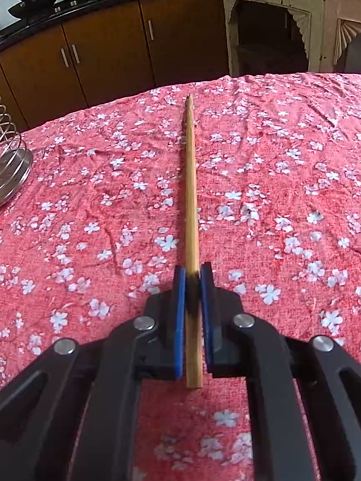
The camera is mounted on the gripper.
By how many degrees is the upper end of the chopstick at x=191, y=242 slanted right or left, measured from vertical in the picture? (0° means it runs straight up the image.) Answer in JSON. {"direction": "left", "degrees": 1}
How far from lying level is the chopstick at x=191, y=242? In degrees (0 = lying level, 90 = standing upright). 1 degree.
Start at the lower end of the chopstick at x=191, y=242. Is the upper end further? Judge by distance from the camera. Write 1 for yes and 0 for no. 1
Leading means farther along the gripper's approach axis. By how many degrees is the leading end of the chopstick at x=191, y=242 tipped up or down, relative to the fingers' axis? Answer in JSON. {"direction": "up", "degrees": 35}
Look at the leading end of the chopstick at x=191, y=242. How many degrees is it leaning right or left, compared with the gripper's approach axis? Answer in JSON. {"direction": "left", "degrees": 1}
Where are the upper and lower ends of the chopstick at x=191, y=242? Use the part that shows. x=189, y=94 and x=194, y=388
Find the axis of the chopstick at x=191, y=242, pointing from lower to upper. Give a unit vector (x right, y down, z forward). (0.01, -0.83, 0.56)
